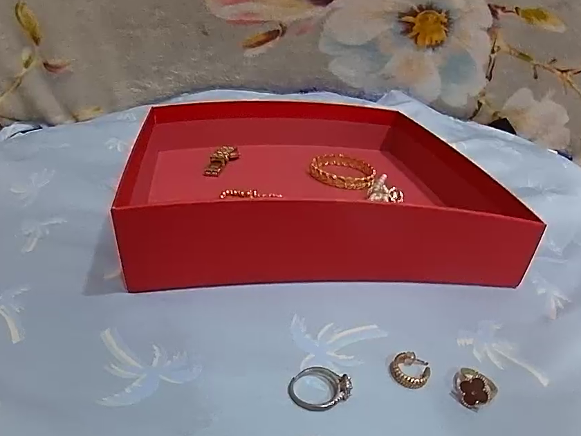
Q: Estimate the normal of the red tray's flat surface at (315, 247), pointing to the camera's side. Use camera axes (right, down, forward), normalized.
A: x=0.18, y=0.46, z=-0.87
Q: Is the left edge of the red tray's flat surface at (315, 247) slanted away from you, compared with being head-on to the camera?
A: No
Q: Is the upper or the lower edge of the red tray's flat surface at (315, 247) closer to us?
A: Upper
